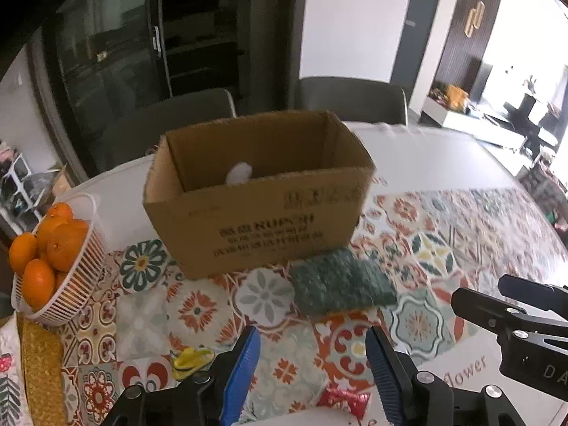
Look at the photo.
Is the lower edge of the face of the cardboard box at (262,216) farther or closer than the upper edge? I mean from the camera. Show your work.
Normal (right, down, forward): x=0.19, y=0.72, z=-0.66
Result: farther
